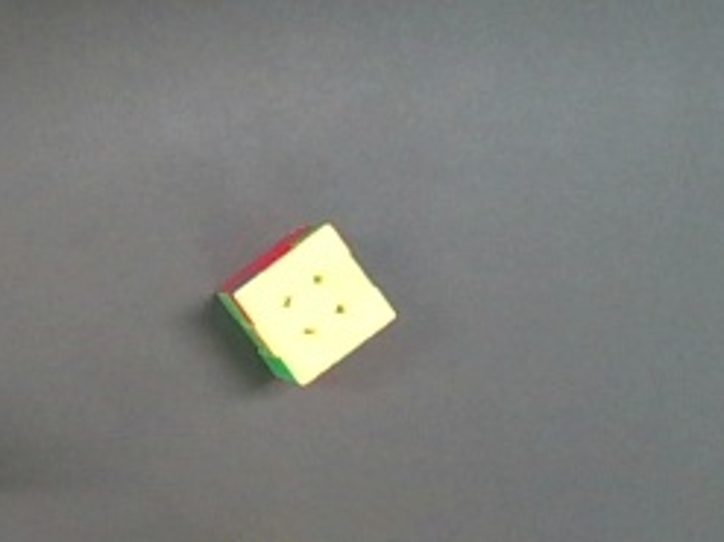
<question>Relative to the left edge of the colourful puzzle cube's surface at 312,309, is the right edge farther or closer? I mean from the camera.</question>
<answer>farther</answer>
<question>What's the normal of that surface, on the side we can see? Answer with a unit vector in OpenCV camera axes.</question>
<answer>[0.19, 0.01, -0.98]</answer>
